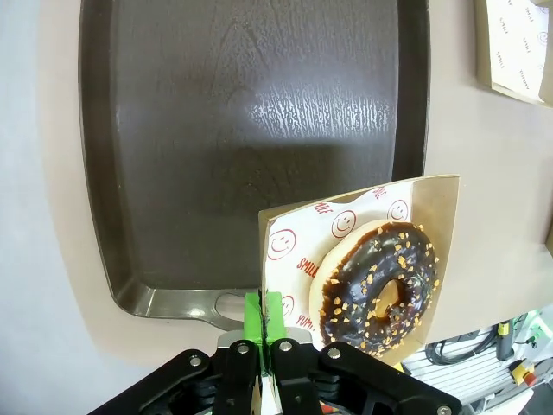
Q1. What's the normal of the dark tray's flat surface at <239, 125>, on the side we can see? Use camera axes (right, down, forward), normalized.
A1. [0.11, 0.33, -0.94]

